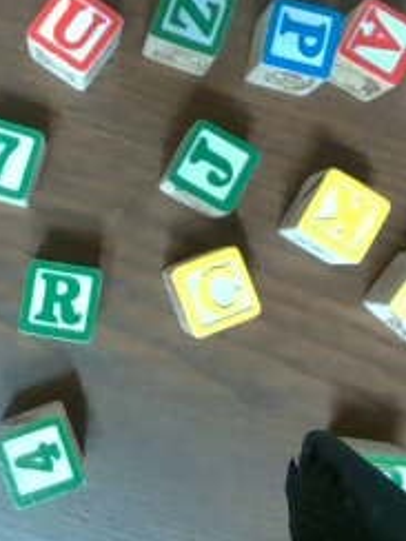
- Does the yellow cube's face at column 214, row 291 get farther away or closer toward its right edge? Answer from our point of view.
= farther away
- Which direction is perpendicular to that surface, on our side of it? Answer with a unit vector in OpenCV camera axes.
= [0.17, 0.02, -0.98]
